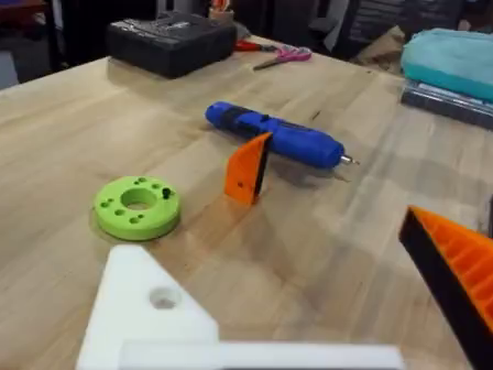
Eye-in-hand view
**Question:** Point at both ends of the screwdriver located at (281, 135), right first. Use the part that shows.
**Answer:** (357, 165) and (208, 107)

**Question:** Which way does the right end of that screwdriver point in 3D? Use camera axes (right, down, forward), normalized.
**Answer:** [0.85, 0.40, -0.34]

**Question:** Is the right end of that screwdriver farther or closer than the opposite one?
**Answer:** closer

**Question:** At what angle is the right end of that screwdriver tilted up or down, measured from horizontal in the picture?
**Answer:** down by 21 degrees

